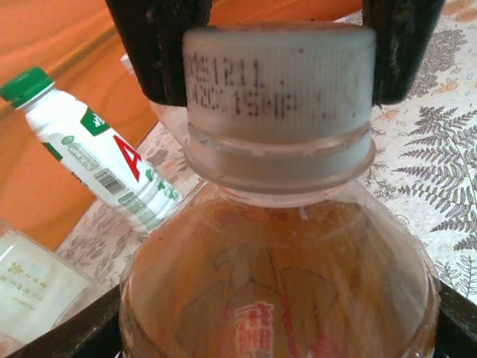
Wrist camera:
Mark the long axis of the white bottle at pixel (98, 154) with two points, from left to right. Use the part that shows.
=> (15, 78) and (168, 217)
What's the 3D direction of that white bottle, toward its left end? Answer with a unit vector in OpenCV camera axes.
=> [-0.58, -0.67, -0.46]
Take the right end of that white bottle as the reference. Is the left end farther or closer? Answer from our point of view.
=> Closer.
